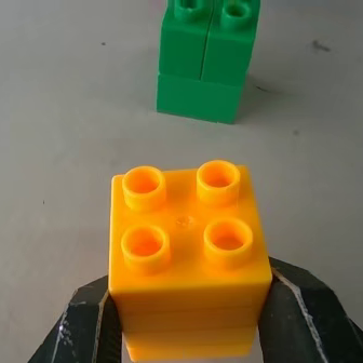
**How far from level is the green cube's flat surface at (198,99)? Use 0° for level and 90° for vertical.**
78°.

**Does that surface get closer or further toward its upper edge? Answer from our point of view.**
Closer.

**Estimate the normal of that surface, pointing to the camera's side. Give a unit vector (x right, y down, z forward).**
x=-0.14, y=0.65, z=-0.75

